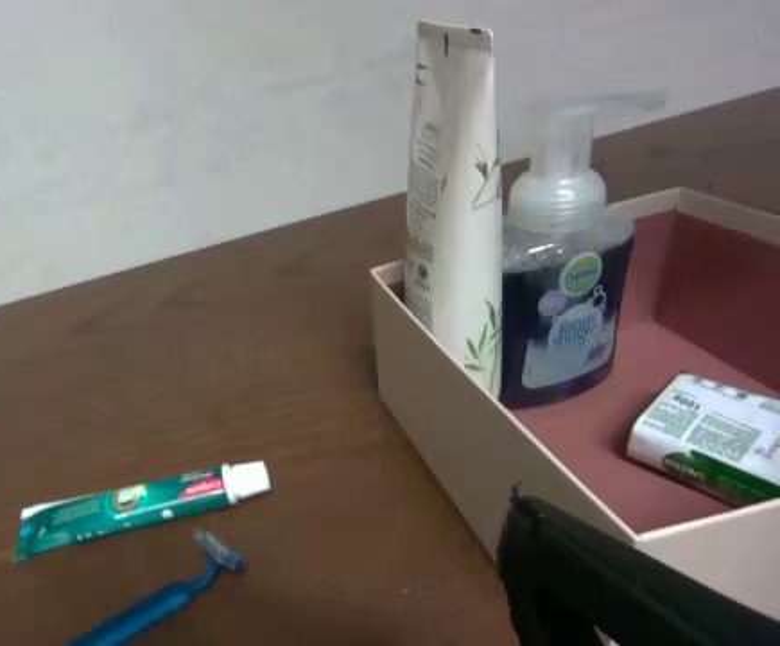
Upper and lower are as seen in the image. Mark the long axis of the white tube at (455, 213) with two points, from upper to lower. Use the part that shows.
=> (451, 16) and (458, 394)
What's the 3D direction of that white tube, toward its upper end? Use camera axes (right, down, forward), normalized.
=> x=-0.06, y=-0.89, z=-0.46
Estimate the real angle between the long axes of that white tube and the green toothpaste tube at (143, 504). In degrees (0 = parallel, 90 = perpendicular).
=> 87 deg.
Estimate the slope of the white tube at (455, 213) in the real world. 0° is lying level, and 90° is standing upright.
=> 84 deg.
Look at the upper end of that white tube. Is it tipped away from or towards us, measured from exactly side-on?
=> Towards.
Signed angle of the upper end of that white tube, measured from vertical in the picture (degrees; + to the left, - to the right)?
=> 1
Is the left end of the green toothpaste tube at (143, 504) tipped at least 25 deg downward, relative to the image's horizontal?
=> No.
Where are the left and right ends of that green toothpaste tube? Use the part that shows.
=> (11, 537) and (267, 473)
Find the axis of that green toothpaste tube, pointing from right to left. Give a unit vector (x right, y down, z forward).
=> x=-0.93, y=0.26, z=-0.25
